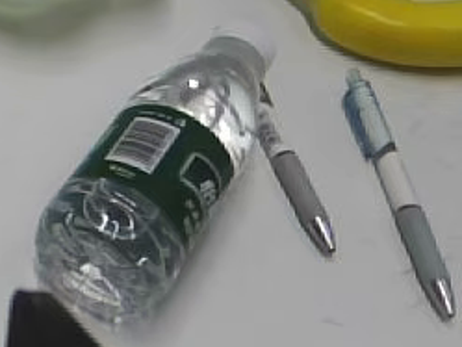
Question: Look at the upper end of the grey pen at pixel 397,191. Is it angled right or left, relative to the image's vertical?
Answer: Left

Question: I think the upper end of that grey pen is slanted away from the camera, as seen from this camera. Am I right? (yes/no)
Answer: Yes

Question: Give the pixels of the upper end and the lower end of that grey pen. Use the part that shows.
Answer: 347,71 and 450,319

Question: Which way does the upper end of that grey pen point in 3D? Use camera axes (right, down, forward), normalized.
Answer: (-0.19, -0.79, 0.58)

